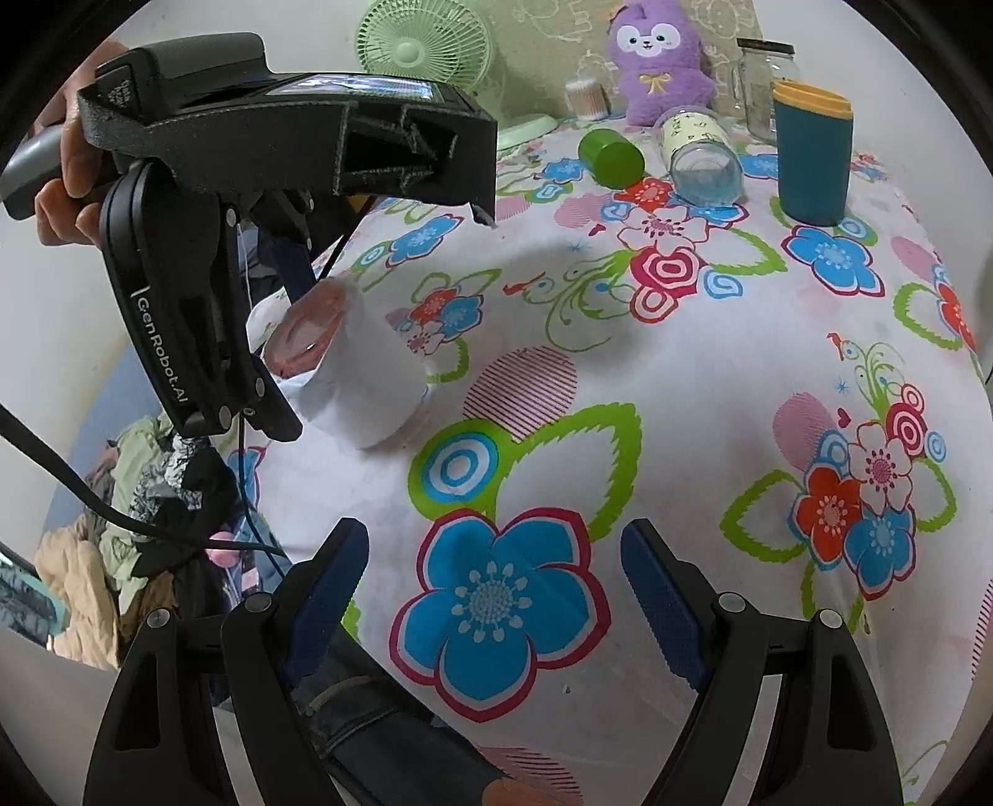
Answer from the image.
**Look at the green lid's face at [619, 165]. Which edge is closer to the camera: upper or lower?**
The upper edge

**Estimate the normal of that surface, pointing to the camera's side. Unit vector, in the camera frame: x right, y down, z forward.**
(0.06, 0.81, -0.58)

